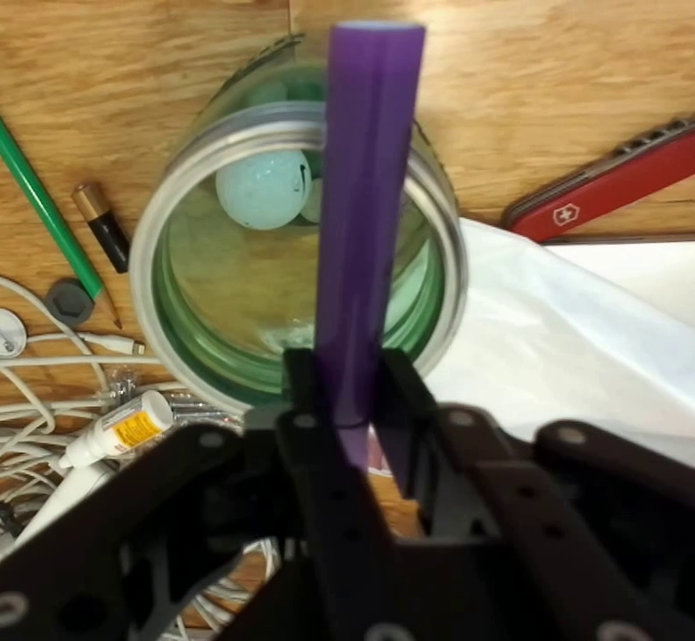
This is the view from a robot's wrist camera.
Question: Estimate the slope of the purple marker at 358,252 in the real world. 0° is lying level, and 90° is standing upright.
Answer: 3 degrees

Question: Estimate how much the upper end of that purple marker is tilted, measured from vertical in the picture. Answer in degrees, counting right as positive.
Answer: 4

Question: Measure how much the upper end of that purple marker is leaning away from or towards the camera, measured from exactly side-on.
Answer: 27 degrees towards the camera

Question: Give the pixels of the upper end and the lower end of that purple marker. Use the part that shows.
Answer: 374,21 and 344,464

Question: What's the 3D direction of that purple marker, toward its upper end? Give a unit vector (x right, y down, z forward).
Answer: [0.05, -0.87, -0.50]

